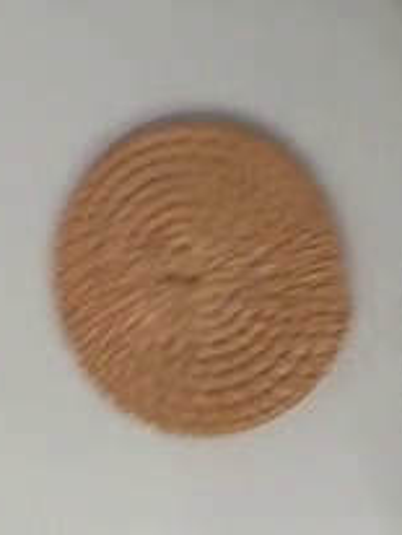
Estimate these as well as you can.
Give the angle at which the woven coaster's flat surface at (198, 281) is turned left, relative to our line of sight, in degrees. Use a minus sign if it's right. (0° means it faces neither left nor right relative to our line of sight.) 17
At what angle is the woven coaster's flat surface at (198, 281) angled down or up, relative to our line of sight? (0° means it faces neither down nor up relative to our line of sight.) down by 5 degrees
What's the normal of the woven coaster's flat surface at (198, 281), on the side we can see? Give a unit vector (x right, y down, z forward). [-0.30, 0.08, -0.95]
